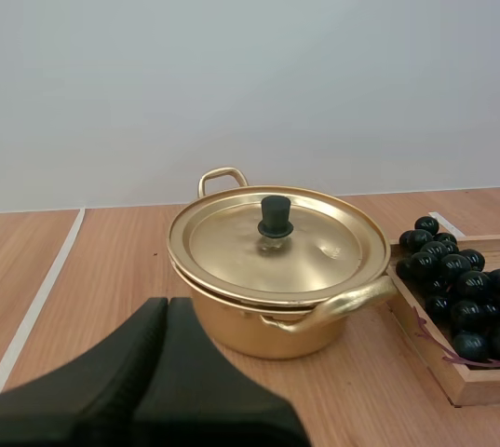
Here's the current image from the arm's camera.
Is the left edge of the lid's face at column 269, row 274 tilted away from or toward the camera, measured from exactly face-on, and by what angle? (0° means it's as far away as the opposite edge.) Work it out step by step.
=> Normal (right, down, forward): [0.00, -0.86, -0.51]
Result: 4 degrees toward
